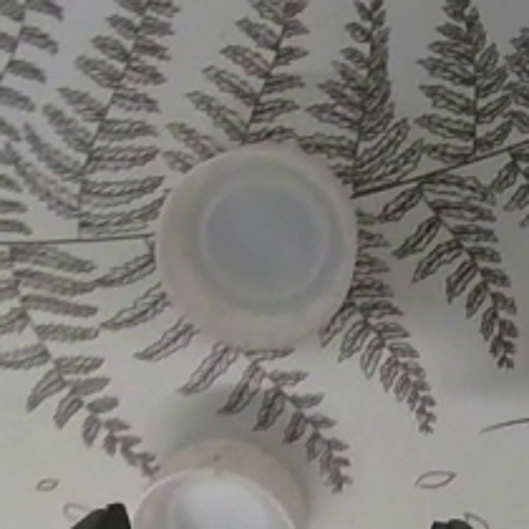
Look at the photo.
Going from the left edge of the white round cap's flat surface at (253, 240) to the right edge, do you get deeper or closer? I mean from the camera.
closer
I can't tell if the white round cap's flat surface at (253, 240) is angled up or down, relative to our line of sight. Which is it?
down
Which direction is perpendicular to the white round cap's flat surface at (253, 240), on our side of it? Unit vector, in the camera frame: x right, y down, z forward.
[-0.13, 0.24, -0.96]
